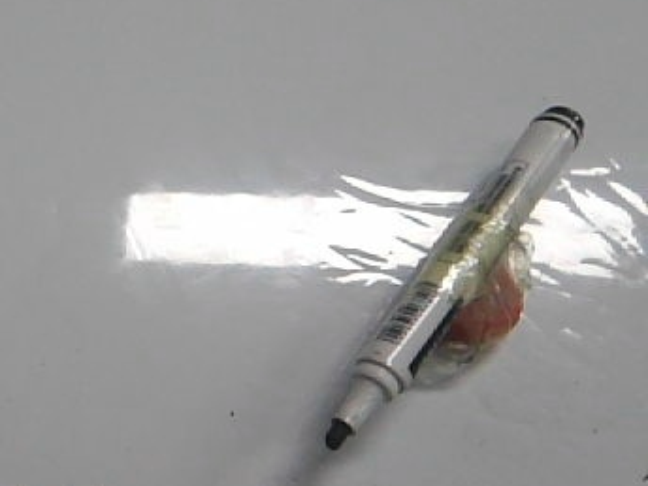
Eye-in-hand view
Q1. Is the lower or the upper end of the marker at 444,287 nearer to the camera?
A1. lower

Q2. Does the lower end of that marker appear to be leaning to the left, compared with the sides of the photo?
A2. yes

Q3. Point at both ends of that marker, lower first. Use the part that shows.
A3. 328,446 and 573,111

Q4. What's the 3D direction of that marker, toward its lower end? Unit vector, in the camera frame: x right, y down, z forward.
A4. (-0.51, 0.67, -0.54)

